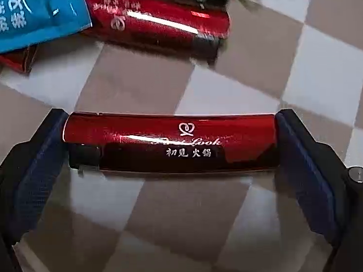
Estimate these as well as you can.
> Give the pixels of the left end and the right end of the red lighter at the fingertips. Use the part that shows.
(61, 142) and (278, 142)
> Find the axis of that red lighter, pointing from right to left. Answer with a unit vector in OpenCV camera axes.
x=-1.00, y=0.01, z=-0.06
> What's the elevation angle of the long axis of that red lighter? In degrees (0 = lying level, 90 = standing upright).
0 deg
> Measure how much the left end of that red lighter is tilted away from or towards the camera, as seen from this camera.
towards by 2 deg
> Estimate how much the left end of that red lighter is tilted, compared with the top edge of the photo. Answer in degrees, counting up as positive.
0
